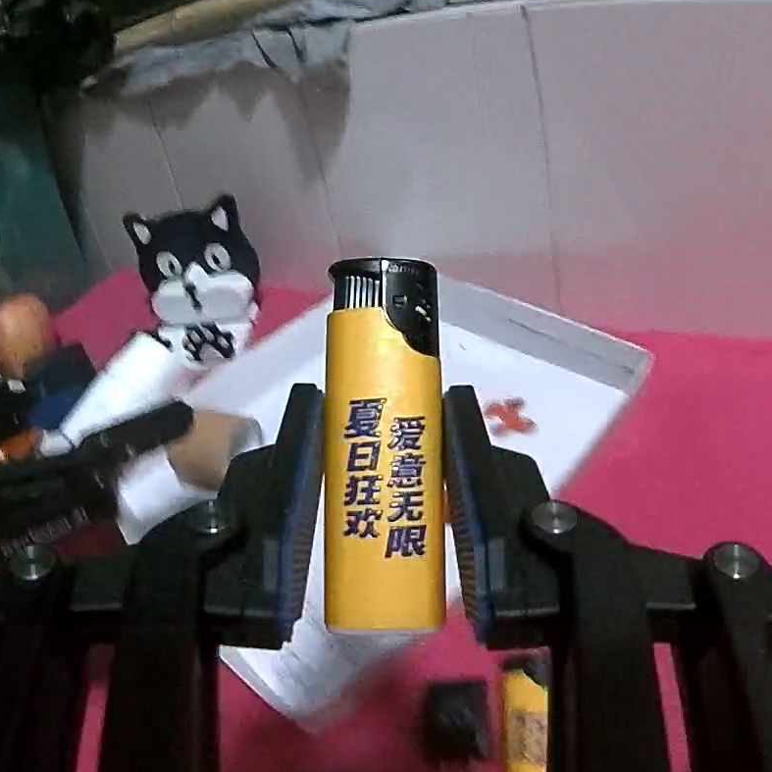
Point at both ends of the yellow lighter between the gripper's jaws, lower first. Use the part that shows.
(385, 632) and (380, 258)

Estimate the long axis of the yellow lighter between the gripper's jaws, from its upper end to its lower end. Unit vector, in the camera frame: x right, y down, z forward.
x=0.02, y=0.99, z=-0.16

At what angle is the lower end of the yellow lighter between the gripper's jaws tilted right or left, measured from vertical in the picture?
Right by 1°.

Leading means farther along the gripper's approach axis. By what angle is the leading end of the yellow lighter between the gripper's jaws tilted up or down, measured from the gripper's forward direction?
Up by 52°.

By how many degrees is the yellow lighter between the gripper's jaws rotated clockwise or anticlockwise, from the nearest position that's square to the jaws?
Anticlockwise by 1°.

